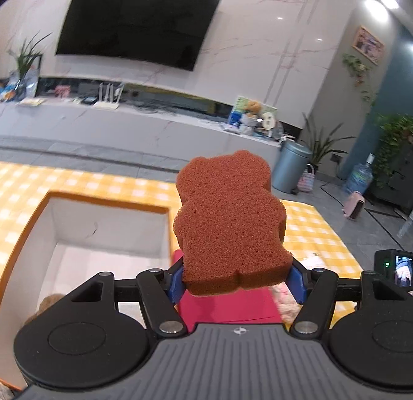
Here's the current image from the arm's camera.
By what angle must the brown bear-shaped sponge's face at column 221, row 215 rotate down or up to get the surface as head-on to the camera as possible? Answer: Turn it down by 30°.
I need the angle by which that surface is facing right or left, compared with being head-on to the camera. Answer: Left by 5°.
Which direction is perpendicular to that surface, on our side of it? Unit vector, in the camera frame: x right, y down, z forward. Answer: (-0.13, -0.55, -0.82)
